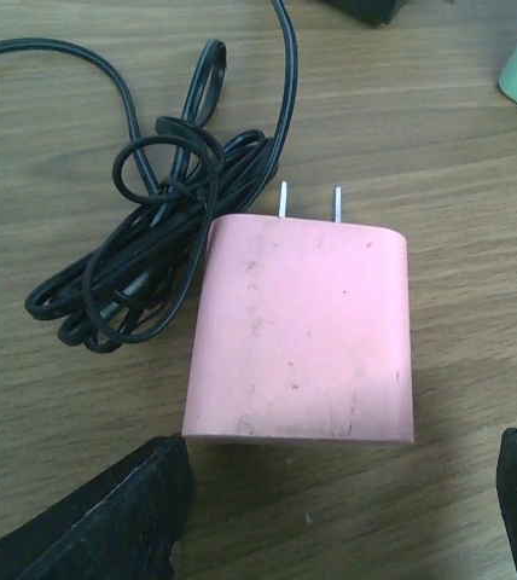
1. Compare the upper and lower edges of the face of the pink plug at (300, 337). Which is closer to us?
Lower
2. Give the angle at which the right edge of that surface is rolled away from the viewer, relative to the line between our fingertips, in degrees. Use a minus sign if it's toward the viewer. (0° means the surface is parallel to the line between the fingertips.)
11
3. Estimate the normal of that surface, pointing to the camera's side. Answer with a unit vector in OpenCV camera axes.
[0.02, -0.36, -0.93]
